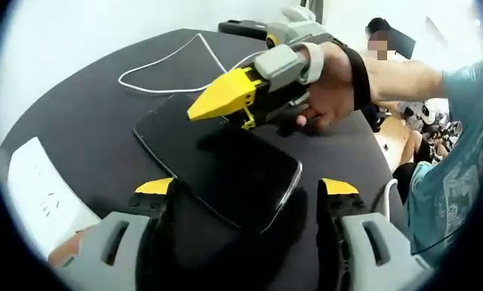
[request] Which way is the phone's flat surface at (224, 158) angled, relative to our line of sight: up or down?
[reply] up
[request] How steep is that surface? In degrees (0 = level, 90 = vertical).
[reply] 8°
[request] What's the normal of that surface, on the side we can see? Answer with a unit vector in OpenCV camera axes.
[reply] x=0.08, y=-0.56, z=-0.82
